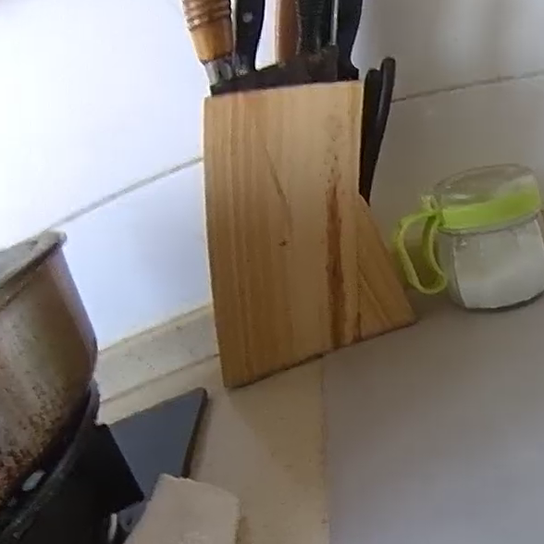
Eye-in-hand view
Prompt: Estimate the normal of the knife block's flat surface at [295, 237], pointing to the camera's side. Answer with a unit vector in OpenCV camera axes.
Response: (0.01, 0.29, -0.96)

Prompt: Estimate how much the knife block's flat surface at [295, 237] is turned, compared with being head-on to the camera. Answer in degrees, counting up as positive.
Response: -14

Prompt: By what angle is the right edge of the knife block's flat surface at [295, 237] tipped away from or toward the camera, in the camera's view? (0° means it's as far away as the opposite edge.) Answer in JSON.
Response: {"direction": "away", "degrees": 2}

